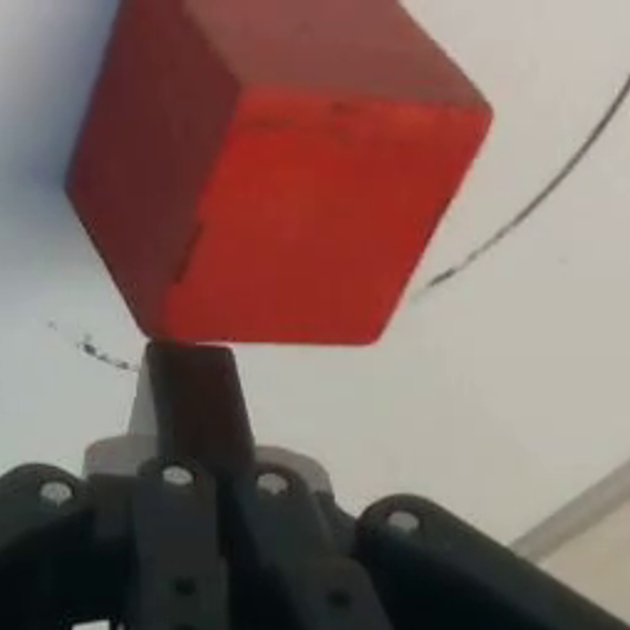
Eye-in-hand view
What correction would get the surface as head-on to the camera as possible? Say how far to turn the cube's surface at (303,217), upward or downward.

turn it up by 42°

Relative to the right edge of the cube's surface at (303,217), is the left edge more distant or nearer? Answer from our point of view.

nearer

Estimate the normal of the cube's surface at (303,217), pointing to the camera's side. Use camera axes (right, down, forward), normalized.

x=0.37, y=0.66, z=-0.65

